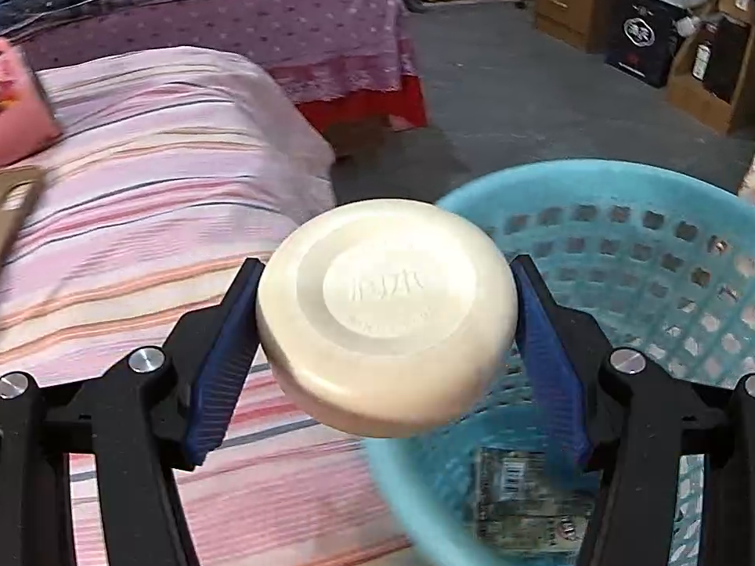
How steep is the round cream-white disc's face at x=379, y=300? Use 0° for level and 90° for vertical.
12°
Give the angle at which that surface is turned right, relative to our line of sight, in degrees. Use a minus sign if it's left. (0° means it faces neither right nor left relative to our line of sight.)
-5
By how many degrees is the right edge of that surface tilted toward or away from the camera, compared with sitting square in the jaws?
toward by 5°
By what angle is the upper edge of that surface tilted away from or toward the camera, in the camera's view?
away by 27°
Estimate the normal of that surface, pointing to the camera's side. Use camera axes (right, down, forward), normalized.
x=-0.08, y=-0.49, z=-0.87
